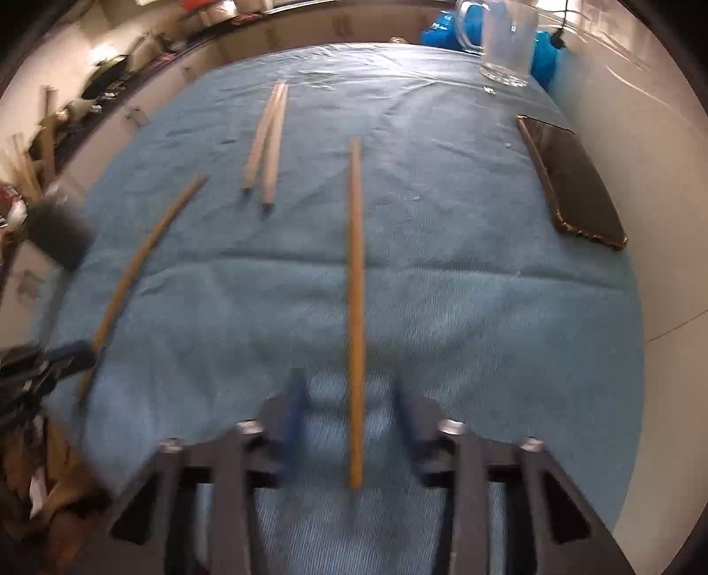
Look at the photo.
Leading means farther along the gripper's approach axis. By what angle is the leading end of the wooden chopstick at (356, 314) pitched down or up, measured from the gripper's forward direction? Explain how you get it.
Ends: upper (353, 139); lower (356, 489)
Axis, lower to upper (right, down, forward): (0.00, -0.90, 0.44)
Fingers: (-0.02, -0.19, 0.98)
Result: Up by 53°
